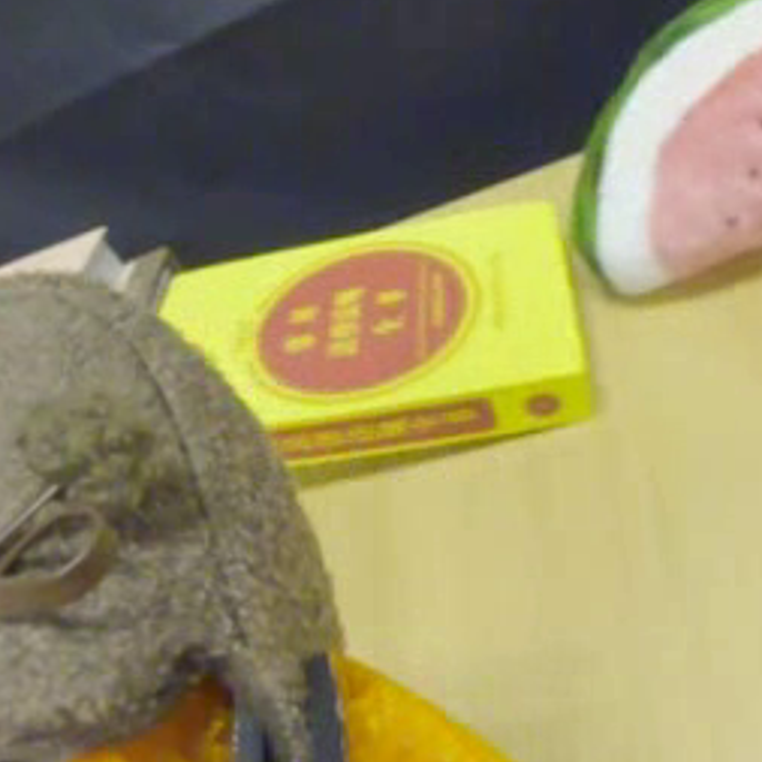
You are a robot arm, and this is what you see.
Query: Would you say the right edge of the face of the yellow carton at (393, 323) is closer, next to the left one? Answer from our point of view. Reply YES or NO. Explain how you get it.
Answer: Normal (right, down, forward): (-0.28, -0.63, -0.72)
Result: YES
